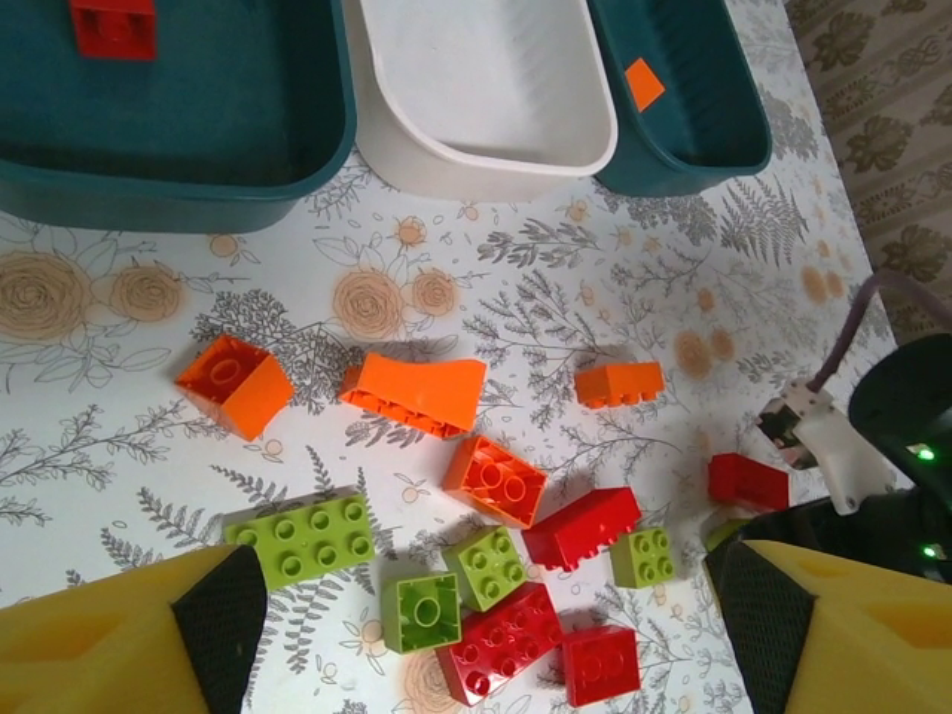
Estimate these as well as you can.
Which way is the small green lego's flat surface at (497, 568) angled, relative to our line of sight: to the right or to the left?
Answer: to the right
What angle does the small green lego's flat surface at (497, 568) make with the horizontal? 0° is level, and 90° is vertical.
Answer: 2°
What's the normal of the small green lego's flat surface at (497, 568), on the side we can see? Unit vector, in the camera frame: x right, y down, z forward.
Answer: (0.47, -0.25, -0.84)
